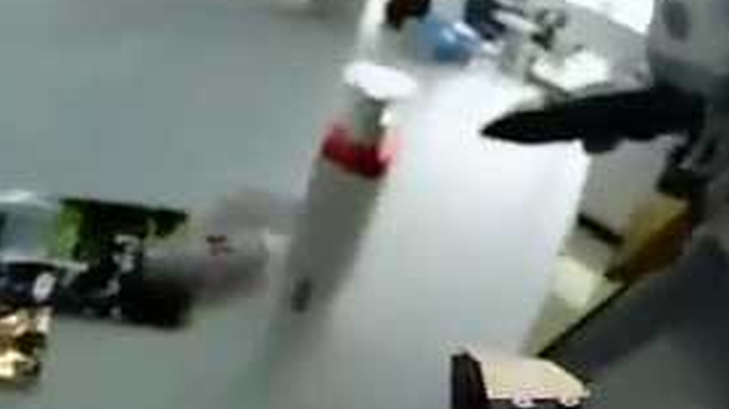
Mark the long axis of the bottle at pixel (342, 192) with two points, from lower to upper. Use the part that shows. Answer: (296, 315) and (381, 66)
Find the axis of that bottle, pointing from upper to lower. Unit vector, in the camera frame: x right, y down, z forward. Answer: (-0.32, 0.86, 0.40)
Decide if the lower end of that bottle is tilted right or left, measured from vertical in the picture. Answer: left
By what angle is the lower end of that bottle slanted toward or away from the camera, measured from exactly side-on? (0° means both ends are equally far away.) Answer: 24 degrees away
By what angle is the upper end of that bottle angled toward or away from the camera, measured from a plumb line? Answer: 6 degrees away
